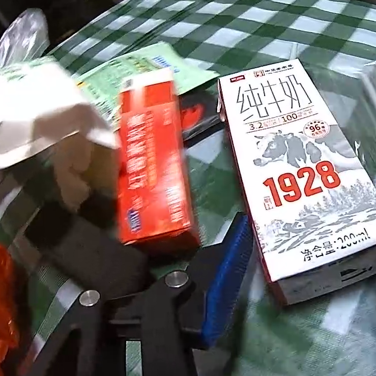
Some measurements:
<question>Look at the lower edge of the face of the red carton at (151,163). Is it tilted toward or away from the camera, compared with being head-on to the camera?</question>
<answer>Toward</answer>
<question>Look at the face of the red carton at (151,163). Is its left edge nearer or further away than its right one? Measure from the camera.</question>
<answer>Further away</answer>
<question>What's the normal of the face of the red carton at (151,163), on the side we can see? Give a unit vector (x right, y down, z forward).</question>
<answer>(-0.16, -0.48, -0.86)</answer>
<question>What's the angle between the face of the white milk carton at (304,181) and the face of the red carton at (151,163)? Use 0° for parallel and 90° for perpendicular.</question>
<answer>12 degrees</answer>
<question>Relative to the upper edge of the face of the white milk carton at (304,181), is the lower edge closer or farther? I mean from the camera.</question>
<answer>Closer</answer>
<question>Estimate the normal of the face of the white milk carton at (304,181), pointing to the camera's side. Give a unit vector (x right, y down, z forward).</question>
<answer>(-0.33, -0.57, -0.76)</answer>
